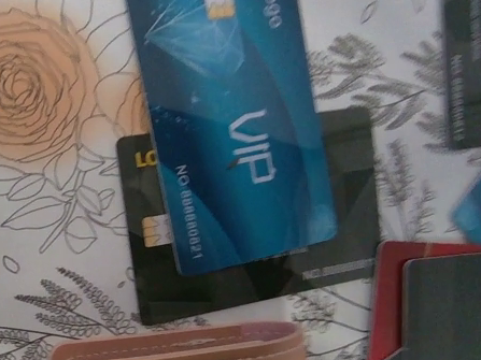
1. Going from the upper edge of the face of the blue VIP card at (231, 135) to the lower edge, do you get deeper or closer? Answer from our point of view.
closer
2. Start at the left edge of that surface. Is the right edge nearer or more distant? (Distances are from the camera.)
more distant
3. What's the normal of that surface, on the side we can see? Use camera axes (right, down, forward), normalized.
x=0.56, y=-0.09, z=-0.83
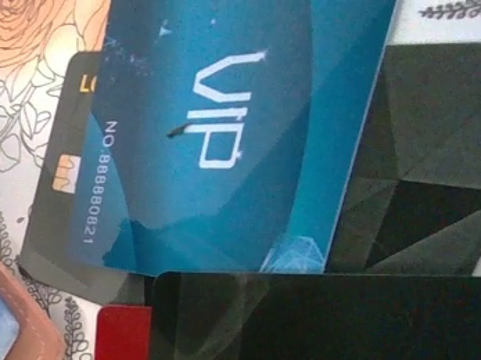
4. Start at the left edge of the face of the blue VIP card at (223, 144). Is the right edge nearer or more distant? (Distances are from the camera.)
nearer
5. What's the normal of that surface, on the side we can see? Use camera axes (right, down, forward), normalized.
x=-0.42, y=-0.18, z=-0.89
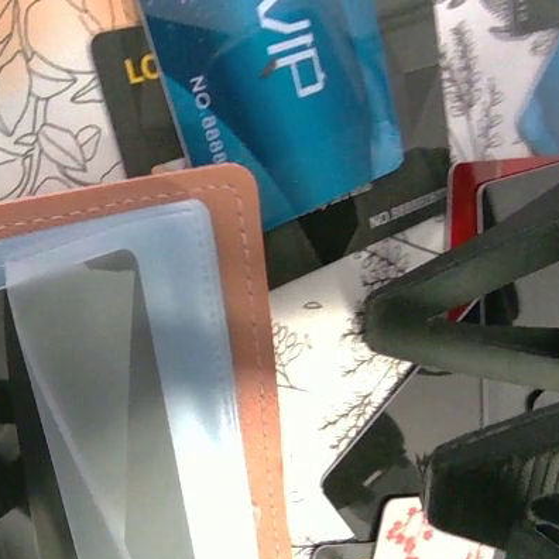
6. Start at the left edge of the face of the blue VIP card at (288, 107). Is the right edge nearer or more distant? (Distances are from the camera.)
more distant
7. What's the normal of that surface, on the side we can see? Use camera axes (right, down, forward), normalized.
x=0.61, y=0.09, z=-0.79
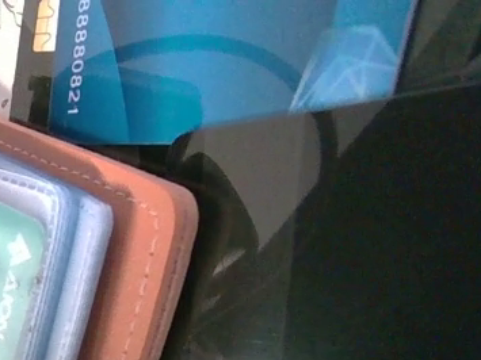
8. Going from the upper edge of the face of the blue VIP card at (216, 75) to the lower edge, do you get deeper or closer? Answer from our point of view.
closer
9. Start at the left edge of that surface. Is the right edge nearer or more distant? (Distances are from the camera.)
nearer
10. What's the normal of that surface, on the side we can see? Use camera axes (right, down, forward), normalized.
x=-0.59, y=-0.08, z=-0.80
